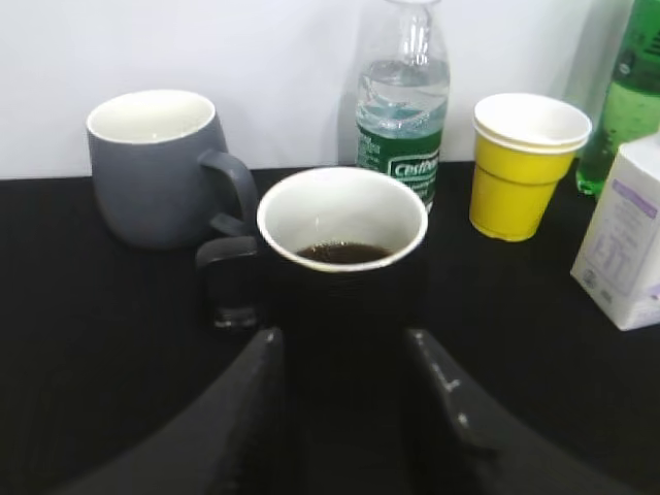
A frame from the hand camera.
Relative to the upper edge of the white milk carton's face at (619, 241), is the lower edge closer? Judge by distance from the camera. No.
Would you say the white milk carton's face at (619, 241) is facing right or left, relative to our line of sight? Left.
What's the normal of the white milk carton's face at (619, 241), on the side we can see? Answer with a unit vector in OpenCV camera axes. (-0.97, 0.13, -0.19)
